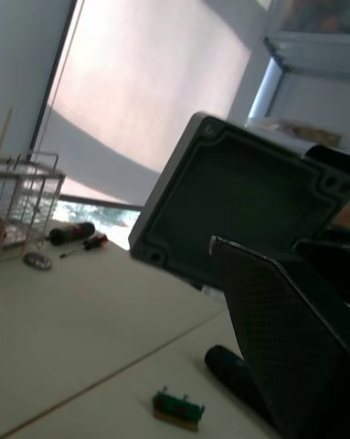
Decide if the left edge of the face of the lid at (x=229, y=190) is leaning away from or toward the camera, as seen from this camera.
toward
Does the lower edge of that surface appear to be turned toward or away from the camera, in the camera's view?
away
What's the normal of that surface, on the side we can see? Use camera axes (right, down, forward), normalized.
(0.22, 0.30, -0.93)
